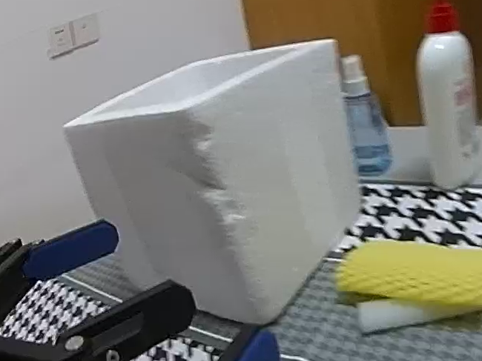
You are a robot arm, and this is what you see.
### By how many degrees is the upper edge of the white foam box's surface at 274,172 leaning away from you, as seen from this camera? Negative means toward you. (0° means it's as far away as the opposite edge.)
-2

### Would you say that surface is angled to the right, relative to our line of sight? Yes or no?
Yes

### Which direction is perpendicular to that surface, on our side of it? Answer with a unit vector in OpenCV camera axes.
(0.73, 0.03, -0.69)

